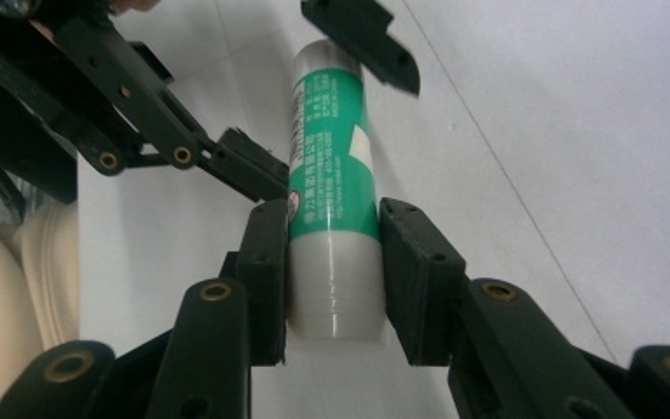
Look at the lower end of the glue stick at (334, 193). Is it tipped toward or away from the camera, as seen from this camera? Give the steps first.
Ends: lower (341, 341); upper (327, 40)
Axis, upper to lower (right, down, forward): [0.04, 0.89, -0.45]
Result: Toward
